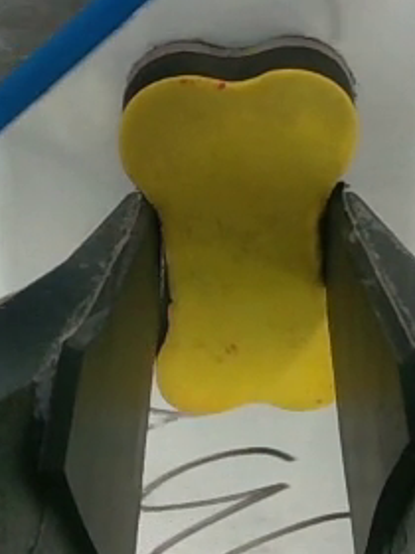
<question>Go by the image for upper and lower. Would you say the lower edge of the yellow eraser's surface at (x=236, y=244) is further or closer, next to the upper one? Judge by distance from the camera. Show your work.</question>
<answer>Normal (right, down, forward): (-0.08, 0.52, -0.85)
Result: further</answer>
